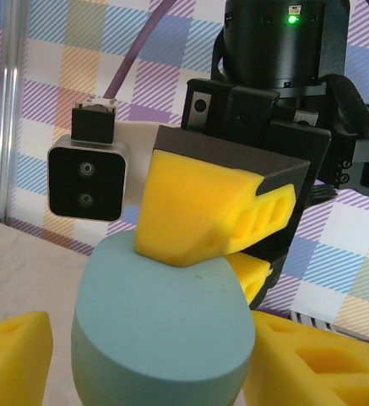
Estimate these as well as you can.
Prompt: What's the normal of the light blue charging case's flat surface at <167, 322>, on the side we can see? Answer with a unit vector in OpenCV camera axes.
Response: (0.19, -0.89, -0.41)

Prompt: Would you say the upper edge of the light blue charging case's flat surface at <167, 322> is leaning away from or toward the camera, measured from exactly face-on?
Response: away

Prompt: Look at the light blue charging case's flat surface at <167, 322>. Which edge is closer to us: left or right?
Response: left

